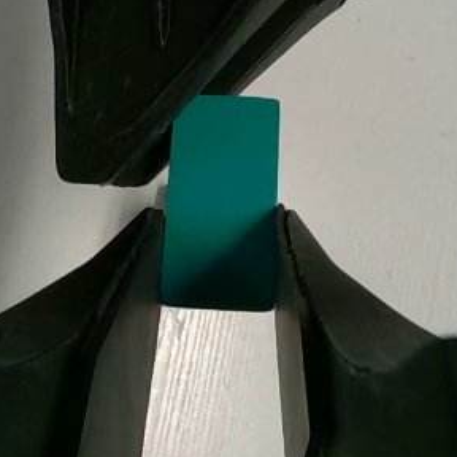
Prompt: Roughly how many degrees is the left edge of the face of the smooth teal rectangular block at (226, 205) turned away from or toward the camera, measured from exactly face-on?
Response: Toward the camera by 2°

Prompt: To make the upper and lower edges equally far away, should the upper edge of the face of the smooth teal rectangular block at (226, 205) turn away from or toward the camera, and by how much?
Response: Turn it toward the camera by 13°

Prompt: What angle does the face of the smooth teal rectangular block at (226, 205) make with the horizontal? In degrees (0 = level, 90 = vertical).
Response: 15°

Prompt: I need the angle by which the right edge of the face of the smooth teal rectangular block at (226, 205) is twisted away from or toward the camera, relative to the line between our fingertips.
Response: Away from the camera by 4°

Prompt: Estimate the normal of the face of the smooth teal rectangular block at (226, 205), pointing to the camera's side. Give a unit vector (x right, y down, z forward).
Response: (0.04, -0.18, -0.98)

